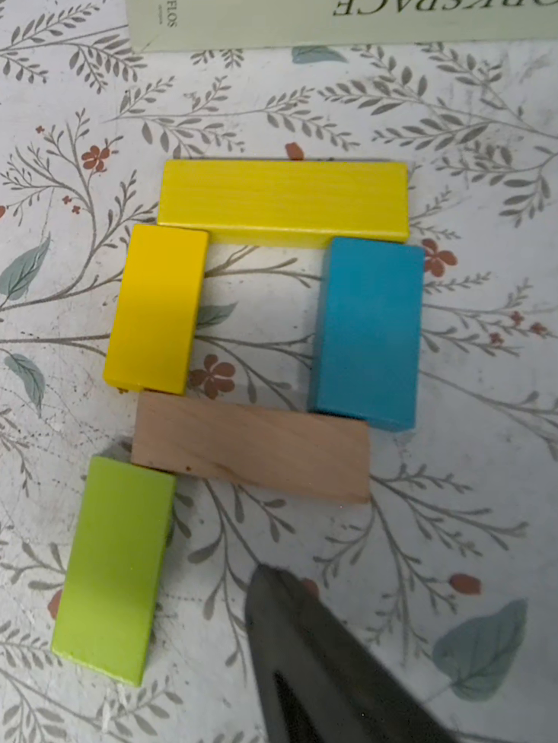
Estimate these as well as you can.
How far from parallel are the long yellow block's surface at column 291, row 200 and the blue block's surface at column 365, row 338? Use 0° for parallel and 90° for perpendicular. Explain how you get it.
Normal (right, down, forward): [0.16, -0.21, -0.96]
Other normal: [0.13, -0.21, -0.97]
Result: 2°
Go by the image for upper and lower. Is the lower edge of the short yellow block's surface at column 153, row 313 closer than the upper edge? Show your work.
Normal (right, down, forward): [0.16, -0.20, -0.97]
Result: Yes
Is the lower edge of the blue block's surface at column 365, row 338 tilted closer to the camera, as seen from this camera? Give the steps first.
Normal (right, down, forward): [0.13, -0.21, -0.97]
Result: Yes
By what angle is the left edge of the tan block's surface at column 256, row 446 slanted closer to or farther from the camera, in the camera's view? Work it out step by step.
Normal (right, down, forward): [0.16, -0.21, -0.96]
Result: 7° closer
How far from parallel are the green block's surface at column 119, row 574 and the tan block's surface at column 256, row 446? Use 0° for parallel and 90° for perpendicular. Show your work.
Normal (right, down, forward): [0.16, -0.22, -0.96]
Other normal: [0.16, -0.21, -0.96]
Result: 1°
